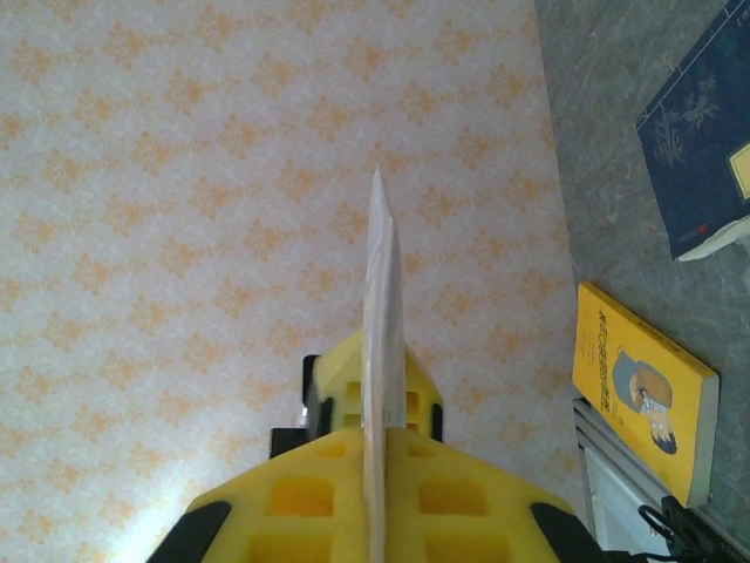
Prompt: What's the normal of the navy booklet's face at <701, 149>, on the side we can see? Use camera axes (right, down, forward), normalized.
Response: [-1.00, 0.08, 0.00]

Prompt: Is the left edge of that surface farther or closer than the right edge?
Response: farther

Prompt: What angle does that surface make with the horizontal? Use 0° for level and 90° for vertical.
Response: 7°

